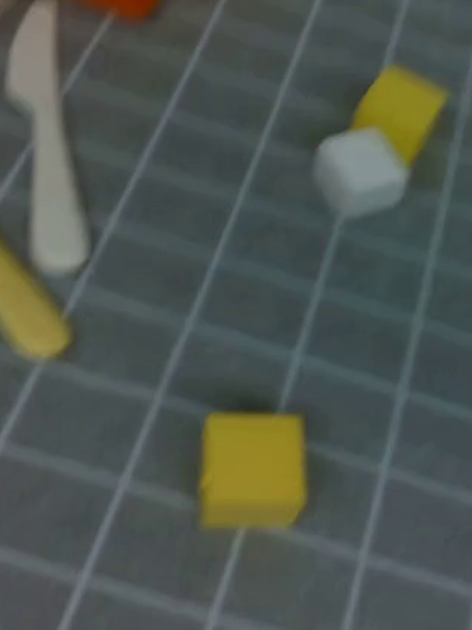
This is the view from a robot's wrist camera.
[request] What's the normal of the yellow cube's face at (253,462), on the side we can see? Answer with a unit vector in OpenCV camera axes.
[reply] (0.13, -0.50, -0.86)
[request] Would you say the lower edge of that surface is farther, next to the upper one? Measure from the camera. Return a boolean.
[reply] false
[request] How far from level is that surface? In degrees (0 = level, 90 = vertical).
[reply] 0°
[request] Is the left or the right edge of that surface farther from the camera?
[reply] the right edge
